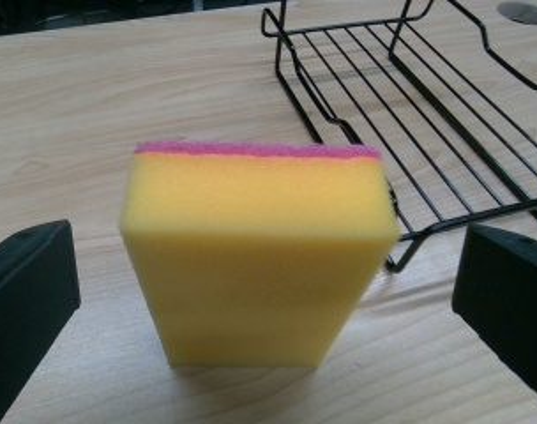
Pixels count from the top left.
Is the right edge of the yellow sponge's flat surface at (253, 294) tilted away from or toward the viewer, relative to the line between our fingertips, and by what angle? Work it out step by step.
Normal (right, down, forward): x=0.05, y=0.78, z=-0.62
Line between the fingertips: x=0.99, y=0.00, z=0.11
Result: 1° toward
